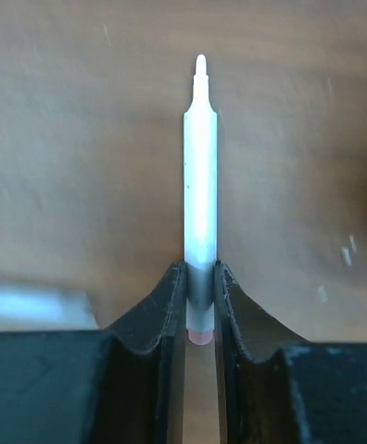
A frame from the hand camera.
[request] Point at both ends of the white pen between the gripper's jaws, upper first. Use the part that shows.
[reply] x=199, y=55 and x=200, y=344
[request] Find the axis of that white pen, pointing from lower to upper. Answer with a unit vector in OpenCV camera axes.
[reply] [-0.01, -1.00, -0.04]
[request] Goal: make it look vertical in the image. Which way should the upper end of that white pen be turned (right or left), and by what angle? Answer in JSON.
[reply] {"turn": "none", "degrees": 0}
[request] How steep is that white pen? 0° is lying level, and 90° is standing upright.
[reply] 6°
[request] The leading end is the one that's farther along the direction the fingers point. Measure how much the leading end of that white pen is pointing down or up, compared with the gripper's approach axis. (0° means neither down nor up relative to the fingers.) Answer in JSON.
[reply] {"direction": "up", "degrees": 43}
